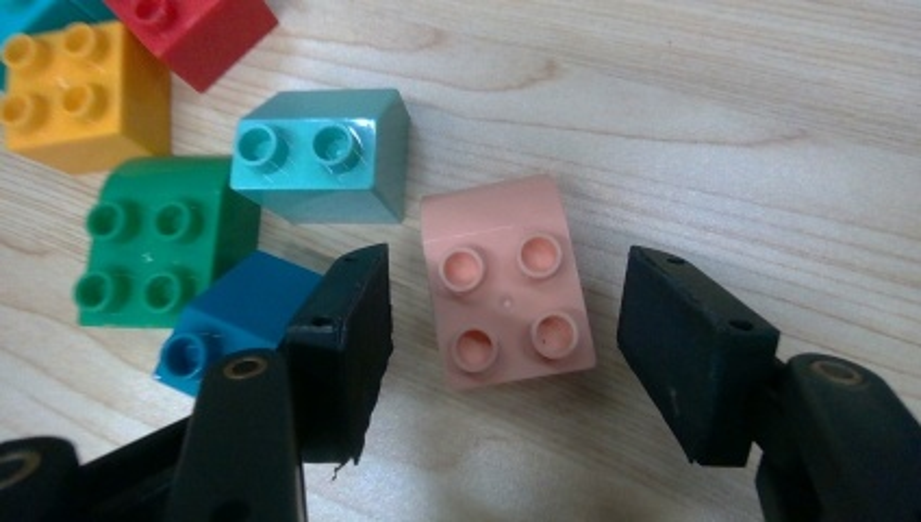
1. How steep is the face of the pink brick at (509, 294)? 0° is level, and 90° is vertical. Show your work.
Normal (right, down, forward): [-0.05, -0.05, -1.00]
Up: [-0.10, -0.17, -0.98]
Result: 8 degrees
